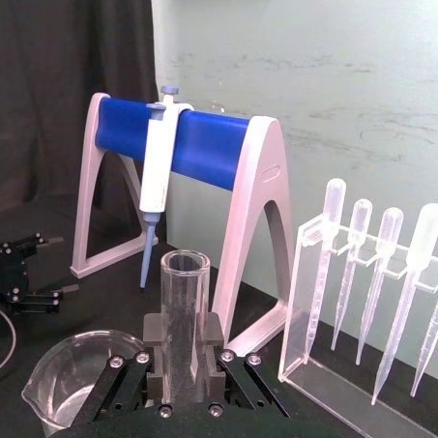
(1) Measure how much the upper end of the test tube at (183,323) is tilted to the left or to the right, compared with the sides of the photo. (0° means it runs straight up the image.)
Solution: 0°
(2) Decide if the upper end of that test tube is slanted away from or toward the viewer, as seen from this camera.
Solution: toward
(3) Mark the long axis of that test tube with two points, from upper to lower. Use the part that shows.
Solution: (183,250) and (183,403)
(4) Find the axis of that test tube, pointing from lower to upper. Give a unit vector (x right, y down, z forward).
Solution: (0.03, -0.96, -0.28)
